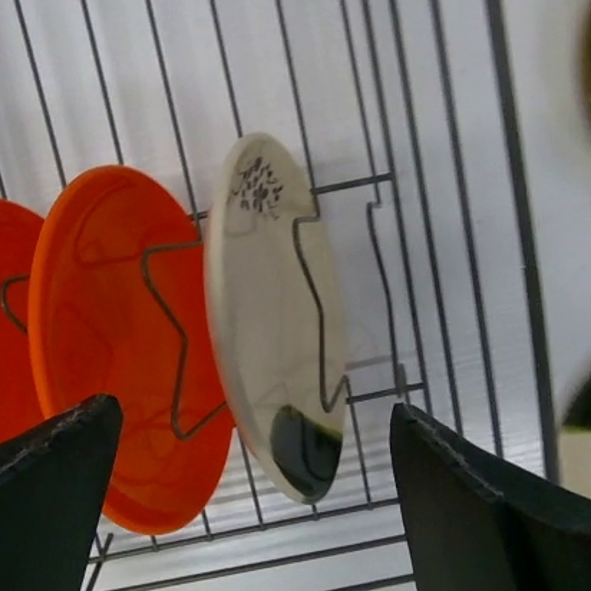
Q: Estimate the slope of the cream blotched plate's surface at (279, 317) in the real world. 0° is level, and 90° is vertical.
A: 68°
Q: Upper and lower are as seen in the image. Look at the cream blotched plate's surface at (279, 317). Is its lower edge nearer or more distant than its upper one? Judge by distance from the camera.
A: nearer
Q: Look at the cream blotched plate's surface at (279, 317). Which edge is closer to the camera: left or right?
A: the left edge
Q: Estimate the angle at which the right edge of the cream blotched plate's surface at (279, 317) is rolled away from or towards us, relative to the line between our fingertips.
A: 66° away from us
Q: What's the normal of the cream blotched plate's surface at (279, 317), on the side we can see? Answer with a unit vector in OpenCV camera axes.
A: [0.93, -0.18, -0.33]
